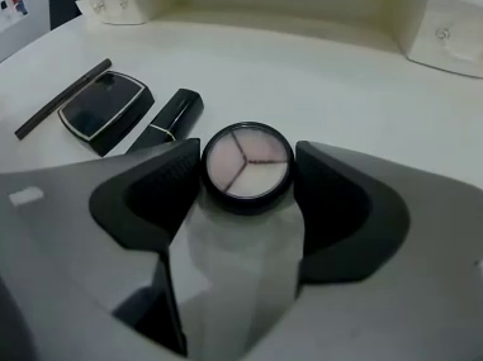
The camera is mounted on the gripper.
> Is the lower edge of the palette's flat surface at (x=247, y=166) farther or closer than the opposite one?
closer
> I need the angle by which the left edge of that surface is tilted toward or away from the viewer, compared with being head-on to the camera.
3° away
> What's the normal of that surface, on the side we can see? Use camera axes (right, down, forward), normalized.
x=-0.08, y=-0.19, z=-0.98
